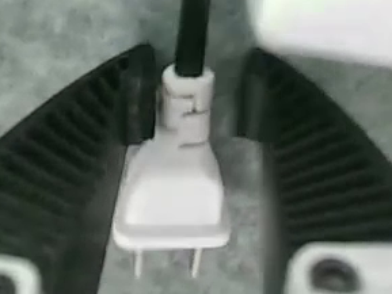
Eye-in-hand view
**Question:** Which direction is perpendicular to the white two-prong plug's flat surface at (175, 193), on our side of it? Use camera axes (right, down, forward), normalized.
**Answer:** (-0.03, 0.35, -0.94)

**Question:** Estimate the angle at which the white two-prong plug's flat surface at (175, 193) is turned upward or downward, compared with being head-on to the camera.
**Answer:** downward by 24 deg

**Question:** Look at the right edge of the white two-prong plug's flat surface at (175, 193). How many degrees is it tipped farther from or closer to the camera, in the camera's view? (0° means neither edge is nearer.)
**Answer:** closer to the camera by 4 deg

